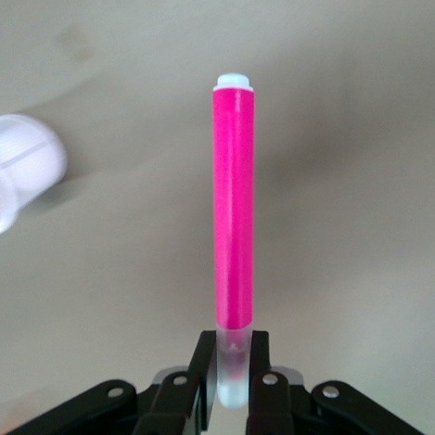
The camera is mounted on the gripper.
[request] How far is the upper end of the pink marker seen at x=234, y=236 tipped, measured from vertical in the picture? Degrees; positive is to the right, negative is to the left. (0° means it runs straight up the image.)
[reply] 0
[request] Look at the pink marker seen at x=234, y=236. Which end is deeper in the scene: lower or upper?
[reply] lower
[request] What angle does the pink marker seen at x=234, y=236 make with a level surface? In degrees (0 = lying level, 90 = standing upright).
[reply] 9 degrees
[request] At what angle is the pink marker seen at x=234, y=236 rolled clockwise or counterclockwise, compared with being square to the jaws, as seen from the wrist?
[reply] CW by 2 degrees
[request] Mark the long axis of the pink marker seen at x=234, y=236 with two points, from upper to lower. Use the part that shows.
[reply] x=234, y=73 and x=234, y=407
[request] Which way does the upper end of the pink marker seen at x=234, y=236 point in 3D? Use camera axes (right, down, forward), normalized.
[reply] x=-0.02, y=-0.95, z=-0.32
